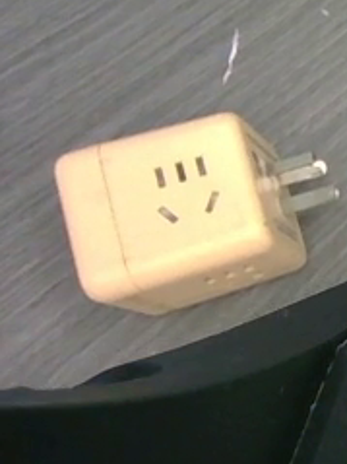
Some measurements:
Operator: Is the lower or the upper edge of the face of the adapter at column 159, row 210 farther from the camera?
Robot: upper
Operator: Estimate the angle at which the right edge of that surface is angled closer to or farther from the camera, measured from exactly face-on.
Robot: 20 deg closer
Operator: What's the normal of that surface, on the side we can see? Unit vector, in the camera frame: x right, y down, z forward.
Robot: [-0.33, -0.18, -0.93]
